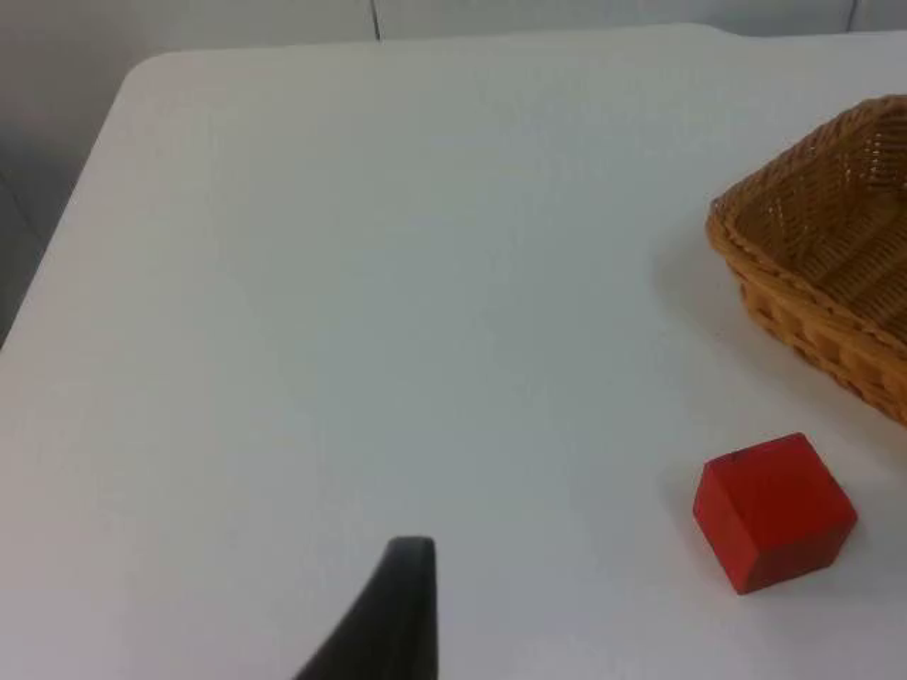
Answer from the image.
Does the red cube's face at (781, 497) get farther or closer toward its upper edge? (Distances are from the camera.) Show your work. Normal (right, down, forward): [-0.06, -0.66, -0.75]
Result: Farther
